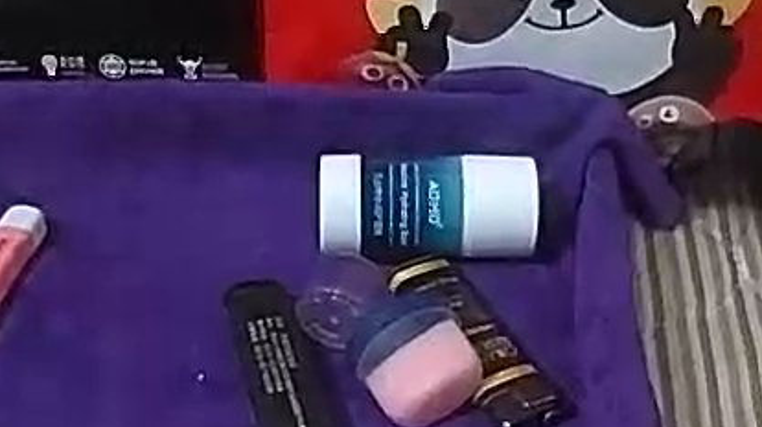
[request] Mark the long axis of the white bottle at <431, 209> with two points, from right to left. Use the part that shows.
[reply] <548, 211> and <315, 209>
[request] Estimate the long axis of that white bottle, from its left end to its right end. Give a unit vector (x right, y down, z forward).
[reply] (1.00, 0.00, 0.04)
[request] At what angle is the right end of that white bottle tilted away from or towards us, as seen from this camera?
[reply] 5 deg away
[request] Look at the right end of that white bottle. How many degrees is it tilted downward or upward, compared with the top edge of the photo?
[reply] 0 deg
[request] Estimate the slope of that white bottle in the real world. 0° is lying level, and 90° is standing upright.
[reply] 1 deg
